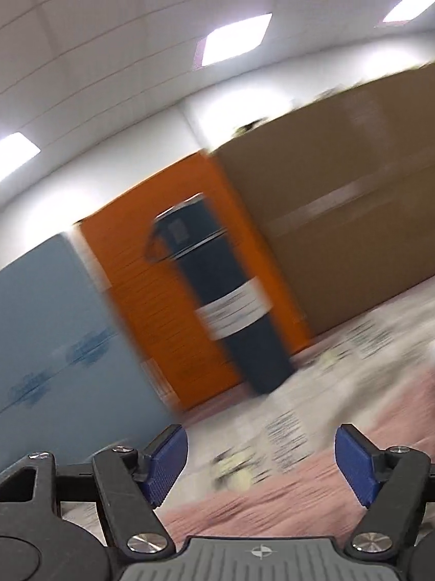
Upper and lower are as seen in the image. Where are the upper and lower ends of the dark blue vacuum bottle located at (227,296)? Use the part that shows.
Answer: (176,205) and (279,387)
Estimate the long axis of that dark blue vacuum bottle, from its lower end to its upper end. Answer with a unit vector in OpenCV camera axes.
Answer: x=-0.49, y=-0.87, z=-0.06
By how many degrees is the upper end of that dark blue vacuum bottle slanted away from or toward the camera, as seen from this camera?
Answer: toward the camera by 6°
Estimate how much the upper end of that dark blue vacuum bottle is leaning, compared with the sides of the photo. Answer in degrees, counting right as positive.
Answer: -30
